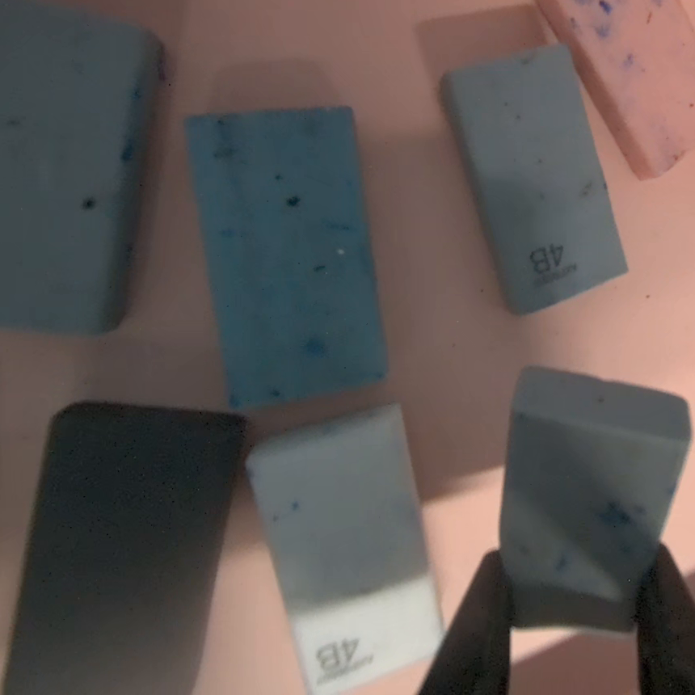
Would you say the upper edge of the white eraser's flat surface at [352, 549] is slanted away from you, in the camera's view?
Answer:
No
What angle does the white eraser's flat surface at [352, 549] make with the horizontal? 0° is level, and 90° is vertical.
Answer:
2°
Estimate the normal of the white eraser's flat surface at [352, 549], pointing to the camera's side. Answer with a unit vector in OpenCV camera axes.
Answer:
x=-0.03, y=0.22, z=-0.97
